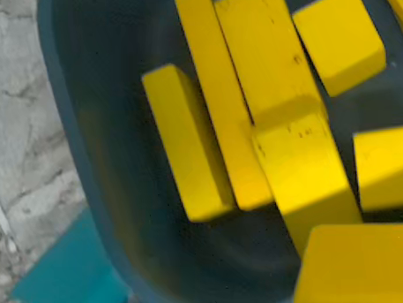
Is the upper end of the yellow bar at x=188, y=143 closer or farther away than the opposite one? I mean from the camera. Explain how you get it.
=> Ends: upper x=162, y=66; lower x=214, y=217
Axis, lower to upper (right, down, forward): x=-0.33, y=-0.92, z=0.19
Result: Farther away.
